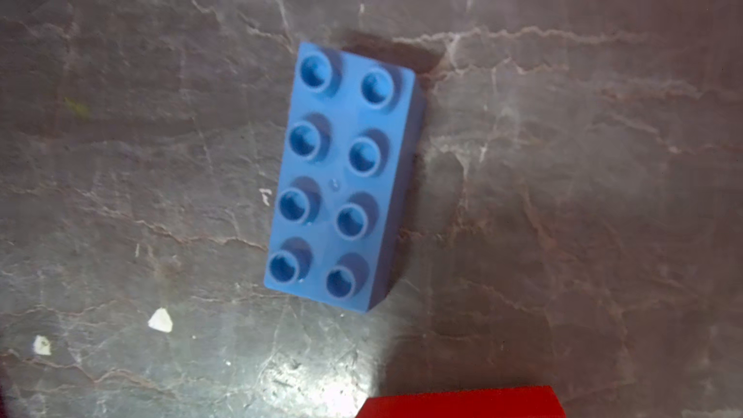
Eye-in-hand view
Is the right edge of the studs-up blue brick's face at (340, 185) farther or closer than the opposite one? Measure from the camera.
Closer

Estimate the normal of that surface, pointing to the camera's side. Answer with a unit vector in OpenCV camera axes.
x=-0.29, y=-0.05, z=-0.96

